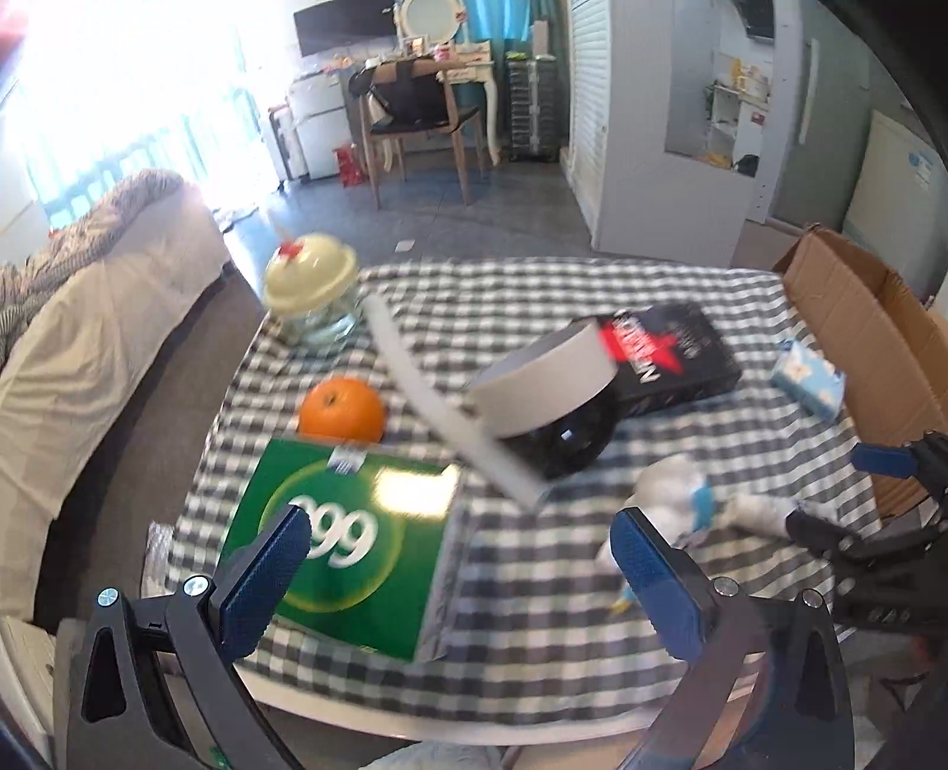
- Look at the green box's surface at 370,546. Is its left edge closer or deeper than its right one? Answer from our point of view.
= deeper
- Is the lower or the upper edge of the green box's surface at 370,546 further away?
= upper
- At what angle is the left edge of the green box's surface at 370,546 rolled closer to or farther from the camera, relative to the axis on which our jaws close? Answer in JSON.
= {"direction": "farther", "degrees": 7}
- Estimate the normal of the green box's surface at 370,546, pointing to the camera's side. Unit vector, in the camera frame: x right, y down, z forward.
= [-0.08, -0.59, -0.80]
